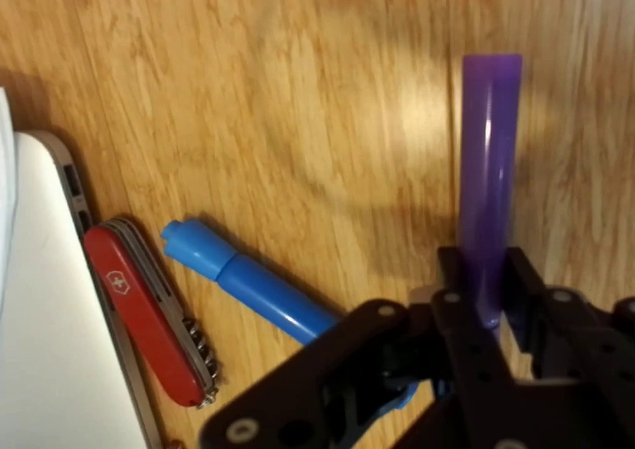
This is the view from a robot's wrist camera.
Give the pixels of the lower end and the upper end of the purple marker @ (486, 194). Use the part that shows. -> (480, 327) and (492, 54)
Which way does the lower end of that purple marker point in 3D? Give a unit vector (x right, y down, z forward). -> x=0.10, y=0.93, z=0.36
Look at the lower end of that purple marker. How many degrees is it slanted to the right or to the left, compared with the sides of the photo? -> Left by 2°.
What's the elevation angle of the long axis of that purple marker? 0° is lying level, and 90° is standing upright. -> 5°.
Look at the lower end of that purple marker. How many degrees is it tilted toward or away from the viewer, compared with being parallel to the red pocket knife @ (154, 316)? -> Away by 5°.
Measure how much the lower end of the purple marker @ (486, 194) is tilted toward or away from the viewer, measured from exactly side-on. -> Away by 20°.
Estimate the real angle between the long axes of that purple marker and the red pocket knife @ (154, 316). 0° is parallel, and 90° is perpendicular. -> 21°.
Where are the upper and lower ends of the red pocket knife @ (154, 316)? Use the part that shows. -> (101, 223) and (205, 406)
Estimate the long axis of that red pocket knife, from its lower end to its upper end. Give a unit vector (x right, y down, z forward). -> x=-0.40, y=-0.90, z=-0.15
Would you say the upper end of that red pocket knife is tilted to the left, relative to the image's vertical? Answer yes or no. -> Yes.
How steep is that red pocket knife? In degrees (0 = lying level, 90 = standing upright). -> 0°.
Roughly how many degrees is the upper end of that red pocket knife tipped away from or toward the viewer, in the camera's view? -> Toward by 11°.
